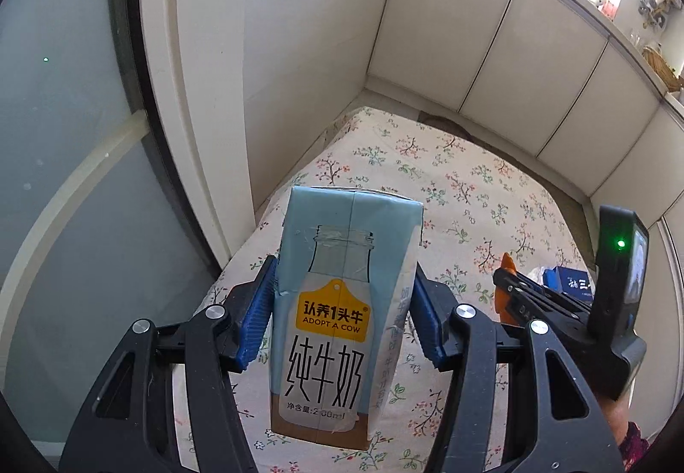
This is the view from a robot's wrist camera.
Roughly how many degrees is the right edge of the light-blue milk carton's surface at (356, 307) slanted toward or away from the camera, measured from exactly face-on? Toward the camera by 1°
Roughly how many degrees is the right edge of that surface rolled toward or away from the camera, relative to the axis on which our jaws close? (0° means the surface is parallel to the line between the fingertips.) Toward the camera by 5°
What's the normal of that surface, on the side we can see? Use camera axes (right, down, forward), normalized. x=-0.08, y=-0.07, z=-0.99
